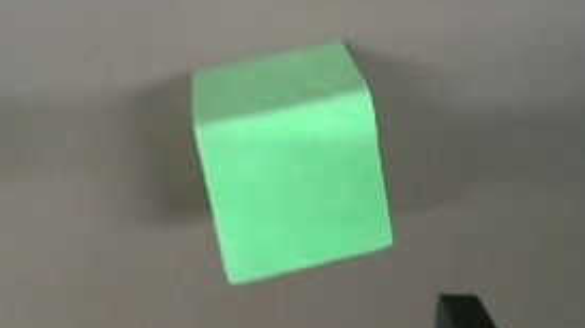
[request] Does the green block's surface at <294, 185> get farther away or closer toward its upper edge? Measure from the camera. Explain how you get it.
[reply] Normal (right, down, forward): [0.12, 0.42, -0.90]
Result: Closer.
